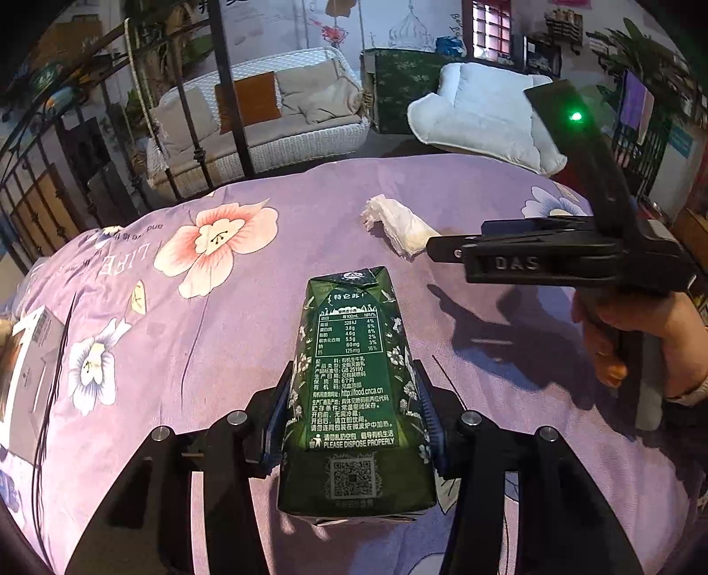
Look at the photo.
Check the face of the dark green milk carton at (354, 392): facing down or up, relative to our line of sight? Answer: up
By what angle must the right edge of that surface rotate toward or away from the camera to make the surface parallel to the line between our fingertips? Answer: turn it 6 degrees away from the camera
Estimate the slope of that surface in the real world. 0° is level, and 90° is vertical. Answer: 13 degrees
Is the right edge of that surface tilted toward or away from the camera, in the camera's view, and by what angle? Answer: 6 degrees toward
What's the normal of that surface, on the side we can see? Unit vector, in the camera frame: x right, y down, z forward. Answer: x=-0.10, y=-0.79, z=-0.61
